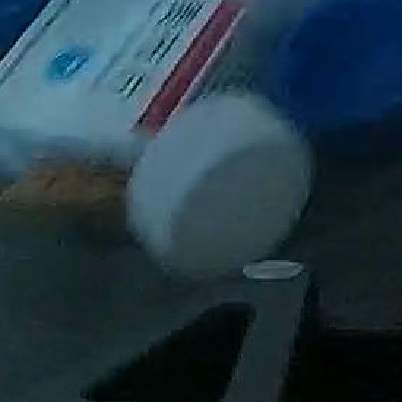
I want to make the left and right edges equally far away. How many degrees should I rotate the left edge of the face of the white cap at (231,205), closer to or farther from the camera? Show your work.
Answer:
Normal (right, down, forward): [0.26, 0.41, -0.87]
Result: Turn it 18° farther from the camera
